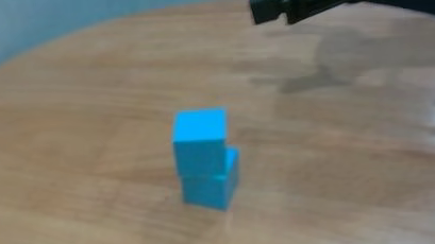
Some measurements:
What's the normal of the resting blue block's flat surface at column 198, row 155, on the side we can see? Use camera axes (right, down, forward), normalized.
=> (-0.03, 0.63, -0.77)
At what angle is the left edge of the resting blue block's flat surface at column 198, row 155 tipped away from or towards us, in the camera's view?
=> Away from us by 5 degrees.
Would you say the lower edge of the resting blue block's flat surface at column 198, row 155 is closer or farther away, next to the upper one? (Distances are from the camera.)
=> Farther away.
